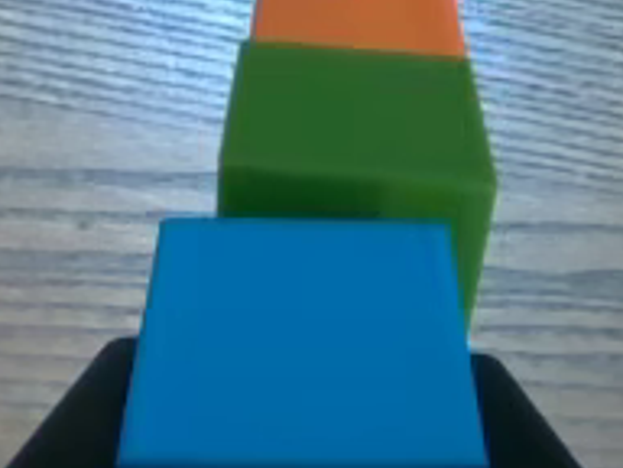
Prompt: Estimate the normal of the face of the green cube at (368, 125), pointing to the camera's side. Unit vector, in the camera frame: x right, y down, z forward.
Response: [0.03, -0.71, -0.70]

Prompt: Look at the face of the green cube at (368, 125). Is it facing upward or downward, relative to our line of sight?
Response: upward

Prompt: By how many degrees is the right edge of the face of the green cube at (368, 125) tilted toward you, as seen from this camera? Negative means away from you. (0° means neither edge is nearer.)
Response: -6

